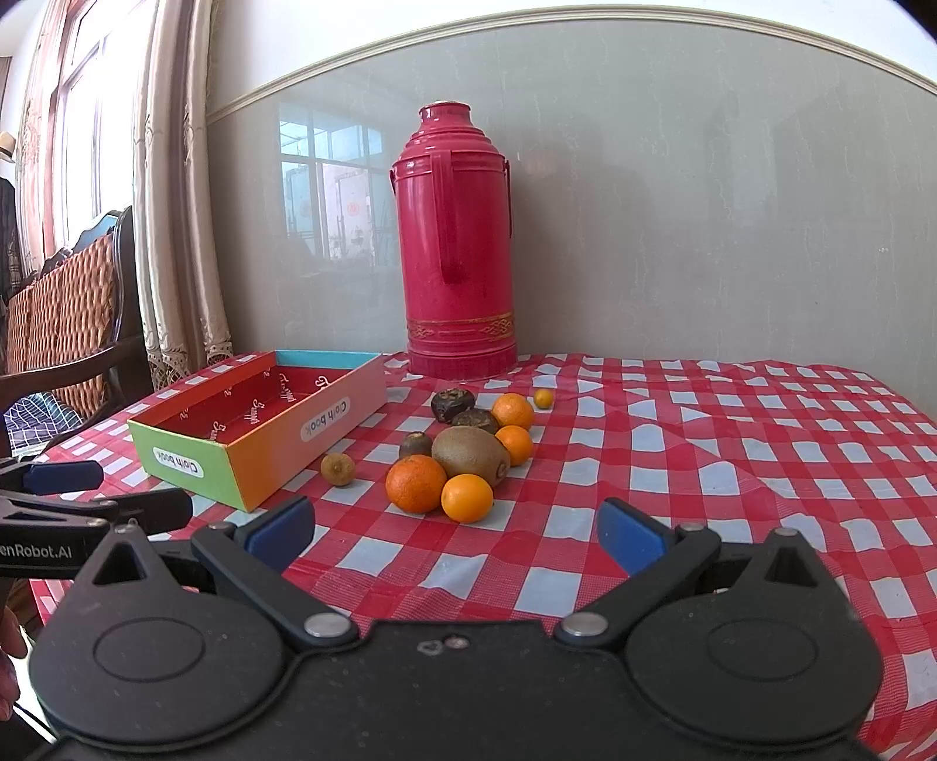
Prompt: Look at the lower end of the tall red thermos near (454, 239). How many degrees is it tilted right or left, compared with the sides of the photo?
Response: 4 degrees right

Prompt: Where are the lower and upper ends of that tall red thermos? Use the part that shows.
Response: (463, 380) and (445, 100)

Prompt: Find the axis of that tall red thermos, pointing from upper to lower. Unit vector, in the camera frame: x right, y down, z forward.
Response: (0.05, 0.94, 0.33)

